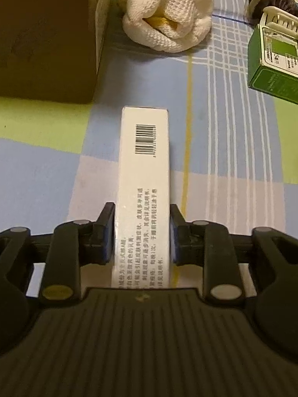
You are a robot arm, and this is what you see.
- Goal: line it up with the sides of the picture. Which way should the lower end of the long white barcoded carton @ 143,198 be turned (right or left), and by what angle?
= turn it right by 2°
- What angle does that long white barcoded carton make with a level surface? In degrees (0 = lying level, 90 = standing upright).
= 0°
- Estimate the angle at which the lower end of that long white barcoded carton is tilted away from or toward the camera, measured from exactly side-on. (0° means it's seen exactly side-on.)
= toward the camera by 15°
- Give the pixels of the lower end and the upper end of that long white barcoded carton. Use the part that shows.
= 140,288 and 145,107
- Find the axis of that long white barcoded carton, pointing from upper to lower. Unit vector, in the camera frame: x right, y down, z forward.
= [-0.02, 0.97, -0.24]
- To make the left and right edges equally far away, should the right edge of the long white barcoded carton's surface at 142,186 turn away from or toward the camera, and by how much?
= turn it toward the camera by 2°
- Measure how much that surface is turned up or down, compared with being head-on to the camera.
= up by 16°
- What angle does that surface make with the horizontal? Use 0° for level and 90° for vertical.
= 4°
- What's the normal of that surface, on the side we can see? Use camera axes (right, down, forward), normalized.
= [0.06, -0.24, -0.97]
